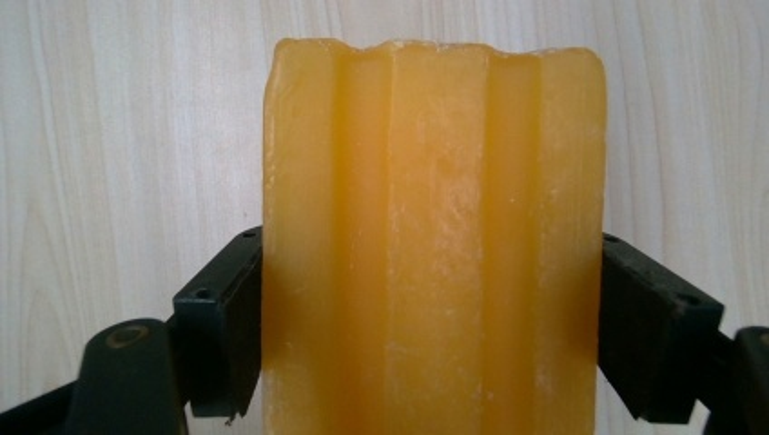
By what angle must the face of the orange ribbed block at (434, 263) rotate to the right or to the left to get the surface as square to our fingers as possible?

turn it right by 1°

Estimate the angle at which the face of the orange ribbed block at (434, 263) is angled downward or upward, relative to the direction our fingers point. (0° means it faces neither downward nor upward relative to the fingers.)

up by 15°

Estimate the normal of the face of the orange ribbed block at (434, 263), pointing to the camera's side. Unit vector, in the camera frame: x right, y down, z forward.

x=-0.01, y=0.04, z=-1.00

